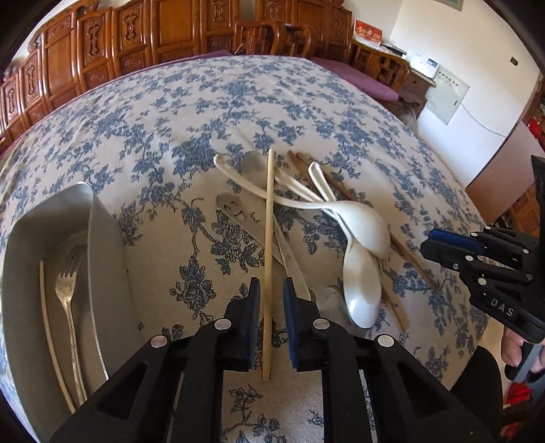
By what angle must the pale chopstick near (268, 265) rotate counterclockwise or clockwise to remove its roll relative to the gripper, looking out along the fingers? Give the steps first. Ends: upper (271, 149); lower (266, 380)
Axis, lower to upper (right, down, forward): (0.01, -0.87, 0.49)
Fingers: (-0.01, -0.22, 0.98)
Result: turn it 1 degree counterclockwise
